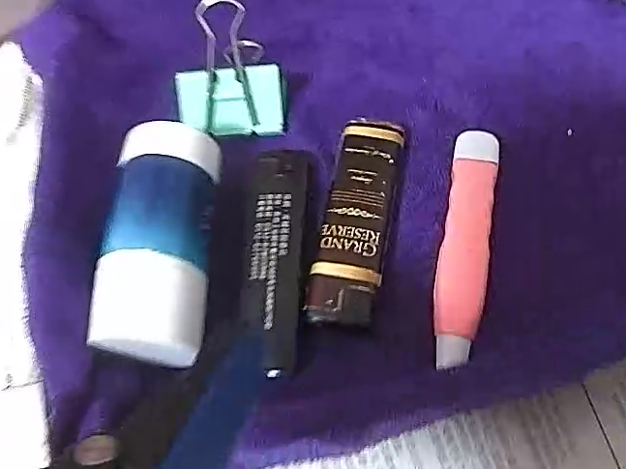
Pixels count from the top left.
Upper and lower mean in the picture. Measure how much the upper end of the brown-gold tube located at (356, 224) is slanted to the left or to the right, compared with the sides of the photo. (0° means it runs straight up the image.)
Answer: To the right by 10 deg.
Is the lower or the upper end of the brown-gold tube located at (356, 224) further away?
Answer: The upper end.
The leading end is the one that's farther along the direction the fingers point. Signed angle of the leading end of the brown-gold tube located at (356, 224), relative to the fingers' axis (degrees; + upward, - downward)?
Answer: 41
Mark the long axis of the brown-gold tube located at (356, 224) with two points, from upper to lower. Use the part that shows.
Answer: (374, 120) and (339, 328)
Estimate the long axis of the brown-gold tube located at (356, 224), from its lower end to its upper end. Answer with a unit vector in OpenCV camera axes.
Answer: [0.18, -0.88, 0.43]
